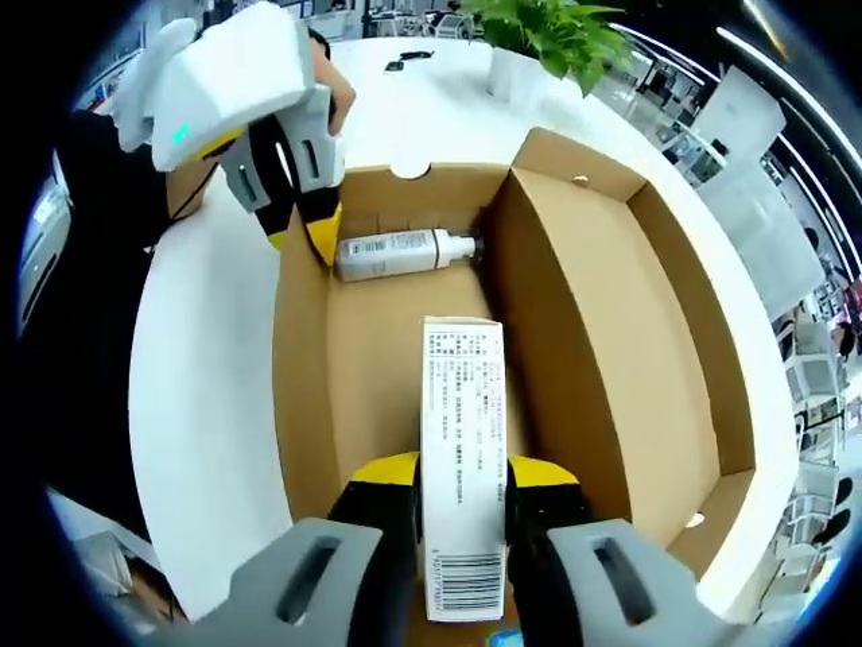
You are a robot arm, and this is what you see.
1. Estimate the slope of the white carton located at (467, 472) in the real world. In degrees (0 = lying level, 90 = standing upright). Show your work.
Ends: upper (464, 316); lower (466, 622)
Axis, lower to upper (right, down, forward): x=0.01, y=-0.95, z=0.32
Up: x=0.08, y=-0.41, z=-0.91
Result: 6°
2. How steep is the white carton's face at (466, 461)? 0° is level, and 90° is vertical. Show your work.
Normal (right, down, forward): x=-0.03, y=-0.32, z=-0.95
Up: x=0.08, y=-0.41, z=-0.91
Result: 9°
